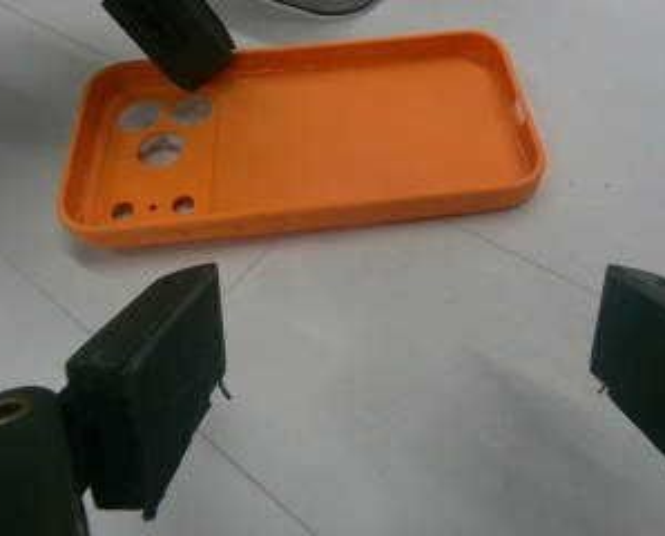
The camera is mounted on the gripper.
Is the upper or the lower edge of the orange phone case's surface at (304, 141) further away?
upper

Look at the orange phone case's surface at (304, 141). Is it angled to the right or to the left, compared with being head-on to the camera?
left

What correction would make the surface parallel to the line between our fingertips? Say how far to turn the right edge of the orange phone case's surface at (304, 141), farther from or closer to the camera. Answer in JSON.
{"turn": "farther", "degrees": 3}

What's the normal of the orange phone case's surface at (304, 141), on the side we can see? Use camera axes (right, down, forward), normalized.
[-0.10, -0.52, -0.85]

